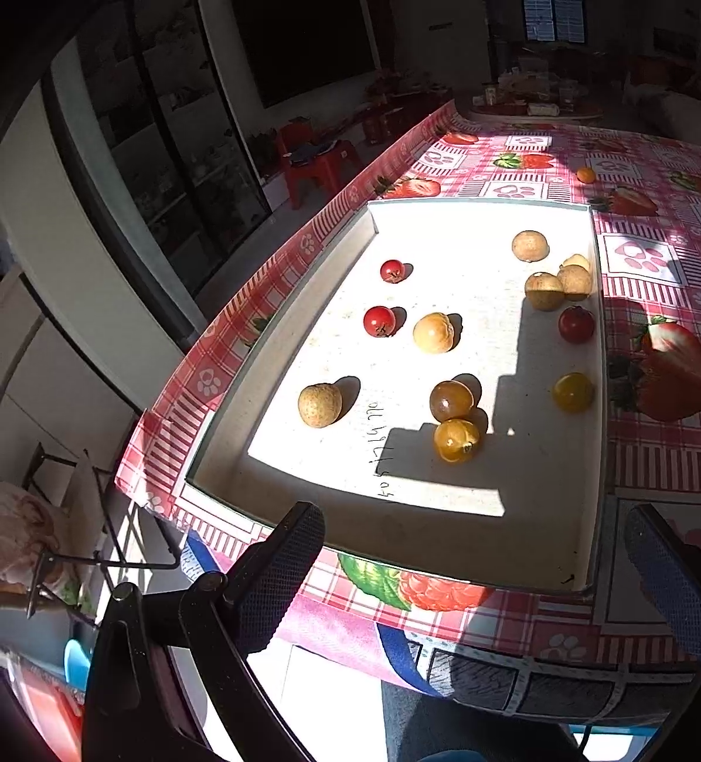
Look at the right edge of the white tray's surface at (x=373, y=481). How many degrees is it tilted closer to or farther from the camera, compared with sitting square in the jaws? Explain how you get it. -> Normal (right, down, forward): (-0.35, -0.60, -0.72)
Line between the fingertips: (0.95, 0.00, -0.32)
Result: Closer to the camera by 6 degrees
